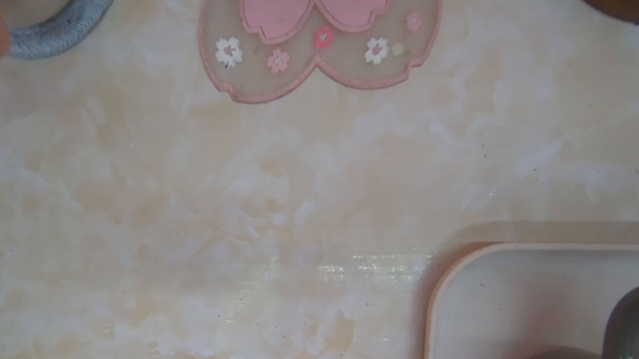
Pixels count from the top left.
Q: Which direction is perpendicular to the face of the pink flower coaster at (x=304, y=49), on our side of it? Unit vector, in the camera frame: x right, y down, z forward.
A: x=0.06, y=-0.18, z=-0.98
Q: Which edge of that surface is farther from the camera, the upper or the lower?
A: Upper.
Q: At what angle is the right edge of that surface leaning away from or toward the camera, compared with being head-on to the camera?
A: 0 degrees.
